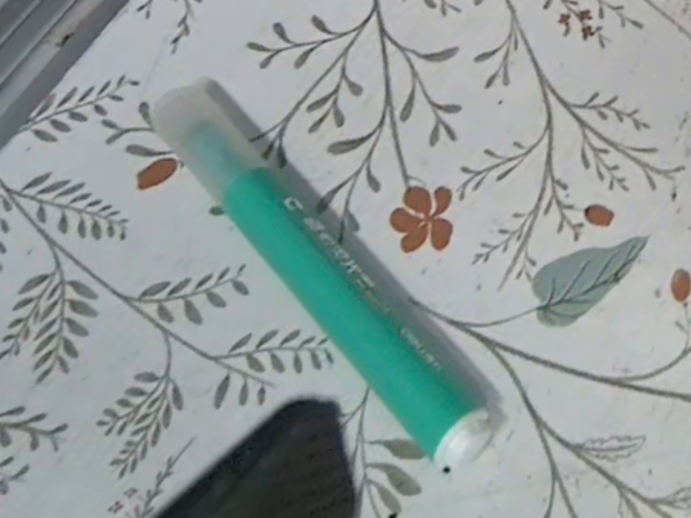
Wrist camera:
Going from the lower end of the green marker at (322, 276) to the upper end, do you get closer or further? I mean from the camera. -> further
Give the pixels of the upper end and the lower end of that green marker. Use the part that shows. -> (166, 92) and (475, 455)
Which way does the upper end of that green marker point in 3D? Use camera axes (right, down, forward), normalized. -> (-0.59, -0.66, 0.47)
